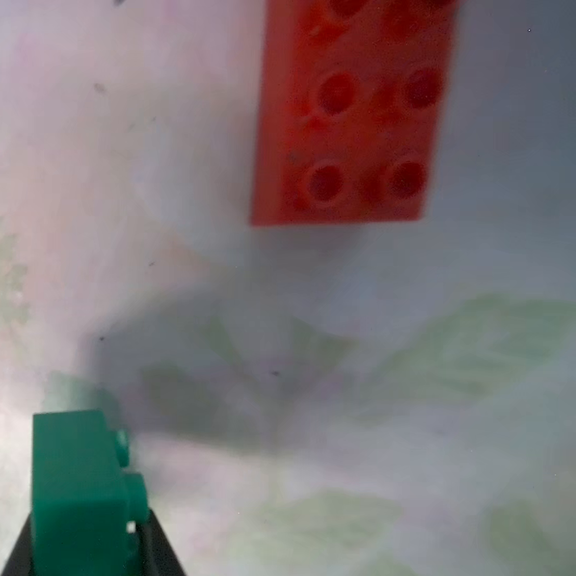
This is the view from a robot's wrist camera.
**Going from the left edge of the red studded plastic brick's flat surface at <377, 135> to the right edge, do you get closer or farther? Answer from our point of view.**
Farther.

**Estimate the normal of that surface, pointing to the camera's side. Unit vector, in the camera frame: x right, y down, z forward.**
(0.34, 0.18, -0.92)

